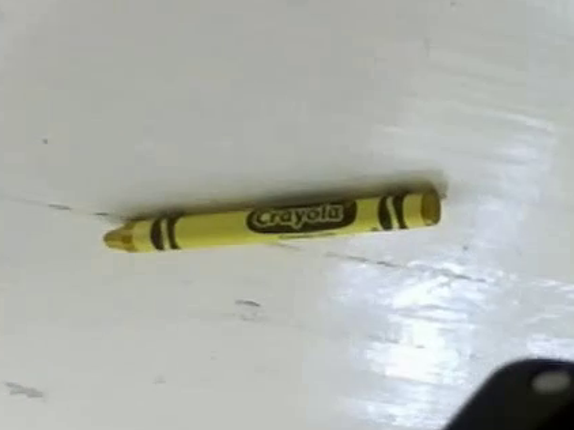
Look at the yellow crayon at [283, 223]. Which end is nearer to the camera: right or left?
The right end.
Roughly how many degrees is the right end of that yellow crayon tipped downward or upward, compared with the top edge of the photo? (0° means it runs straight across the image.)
Upward by 5 degrees.
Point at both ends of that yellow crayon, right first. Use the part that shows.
[440, 208] and [105, 239]
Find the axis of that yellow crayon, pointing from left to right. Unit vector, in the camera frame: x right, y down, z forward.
x=0.87, y=-0.08, z=-0.48
